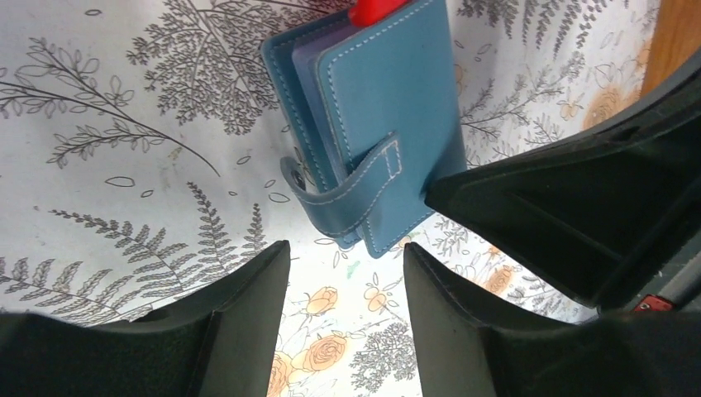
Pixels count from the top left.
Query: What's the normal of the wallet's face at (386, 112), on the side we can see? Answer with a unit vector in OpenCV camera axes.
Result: (0.63, 0.38, -0.68)
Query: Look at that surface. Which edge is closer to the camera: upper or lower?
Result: Upper.
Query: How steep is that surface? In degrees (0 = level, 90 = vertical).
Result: 11°.
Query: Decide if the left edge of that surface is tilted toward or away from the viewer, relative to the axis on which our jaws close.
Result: Toward.
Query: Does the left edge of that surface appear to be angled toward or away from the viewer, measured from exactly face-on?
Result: Toward.
